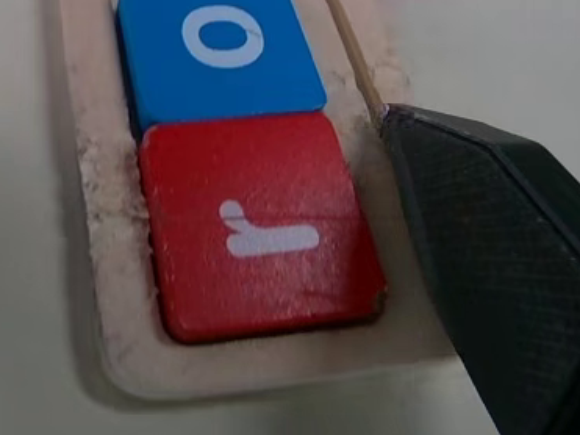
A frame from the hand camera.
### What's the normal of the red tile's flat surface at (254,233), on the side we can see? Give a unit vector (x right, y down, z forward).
(0.35, -0.34, -0.87)

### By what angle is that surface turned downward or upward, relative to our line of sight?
Up by 19°.

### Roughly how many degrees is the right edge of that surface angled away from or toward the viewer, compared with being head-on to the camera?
Away by 19°.

